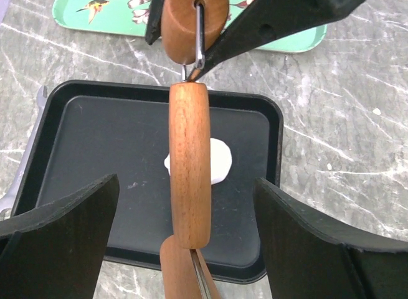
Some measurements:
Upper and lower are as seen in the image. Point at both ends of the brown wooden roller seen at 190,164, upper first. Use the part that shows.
188,82 and 192,249
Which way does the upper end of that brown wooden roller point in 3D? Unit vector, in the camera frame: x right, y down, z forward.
x=-0.02, y=-1.00, z=-0.10
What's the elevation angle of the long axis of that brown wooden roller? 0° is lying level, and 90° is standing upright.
22 deg
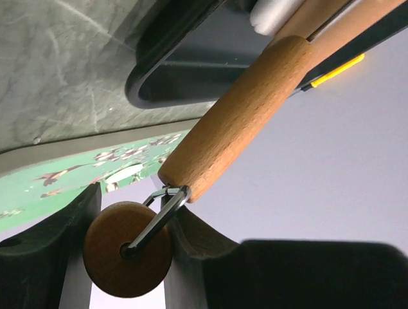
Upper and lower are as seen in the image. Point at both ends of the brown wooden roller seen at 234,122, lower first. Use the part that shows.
174,191 and 305,39
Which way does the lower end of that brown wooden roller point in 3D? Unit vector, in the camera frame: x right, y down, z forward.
x=-0.62, y=0.73, z=-0.28
